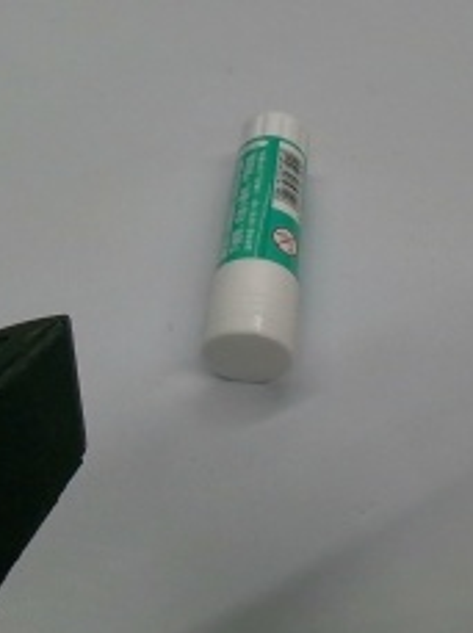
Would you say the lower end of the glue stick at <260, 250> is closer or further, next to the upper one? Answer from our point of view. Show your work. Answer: Ends: lower <242, 380>; upper <279, 113>
Axis, upper to lower (right, down, forward): x=-0.13, y=0.82, z=-0.56
Result: closer
